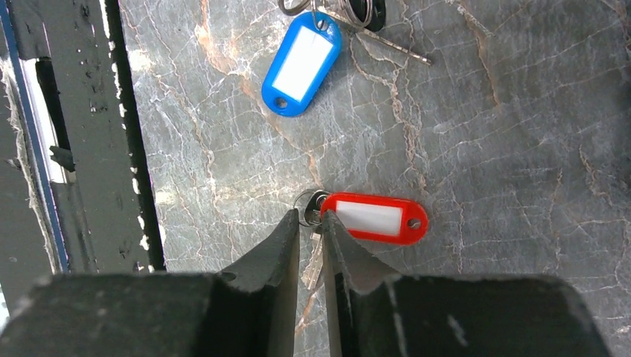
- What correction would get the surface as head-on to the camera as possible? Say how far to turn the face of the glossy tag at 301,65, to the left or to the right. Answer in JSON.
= {"turn": "right", "degrees": 14}
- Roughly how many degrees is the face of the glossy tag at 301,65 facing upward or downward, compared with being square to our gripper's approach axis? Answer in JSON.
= {"direction": "up", "degrees": 14}
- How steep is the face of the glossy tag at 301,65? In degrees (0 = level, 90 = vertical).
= 25 degrees
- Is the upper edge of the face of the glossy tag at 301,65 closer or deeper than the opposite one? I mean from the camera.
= Closer
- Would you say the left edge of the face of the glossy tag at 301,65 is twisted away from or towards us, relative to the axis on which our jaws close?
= Away
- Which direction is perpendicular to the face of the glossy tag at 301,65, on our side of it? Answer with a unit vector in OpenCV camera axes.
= [-0.19, 0.59, -0.78]
